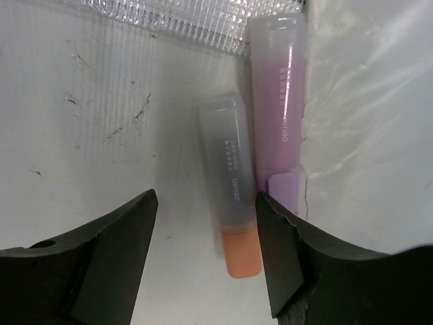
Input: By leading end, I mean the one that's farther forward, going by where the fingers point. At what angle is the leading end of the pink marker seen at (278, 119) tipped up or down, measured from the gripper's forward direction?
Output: 62° up.
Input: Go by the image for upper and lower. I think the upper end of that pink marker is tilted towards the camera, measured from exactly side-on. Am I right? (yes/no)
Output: Yes.
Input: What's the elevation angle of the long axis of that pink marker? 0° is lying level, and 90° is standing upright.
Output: 6°.
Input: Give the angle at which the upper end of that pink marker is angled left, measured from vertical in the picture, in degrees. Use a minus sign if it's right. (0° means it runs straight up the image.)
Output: 0
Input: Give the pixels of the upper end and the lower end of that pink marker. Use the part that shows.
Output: (277, 14) and (278, 212)
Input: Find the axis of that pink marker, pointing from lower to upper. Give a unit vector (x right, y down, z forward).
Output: x=-0.09, y=-0.93, z=-0.37
